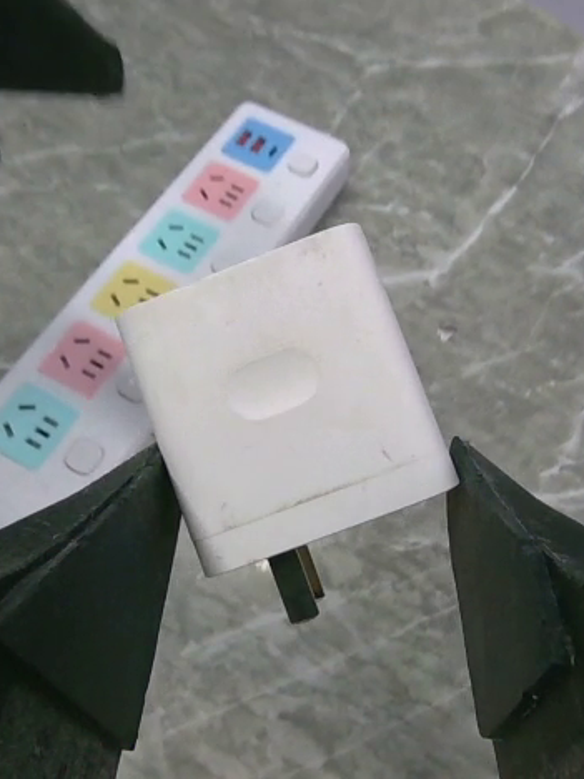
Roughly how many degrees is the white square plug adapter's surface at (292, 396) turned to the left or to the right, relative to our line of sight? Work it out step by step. Normal (right, down, forward): [-0.13, -0.07, -0.99]
Result: To the left by 7°
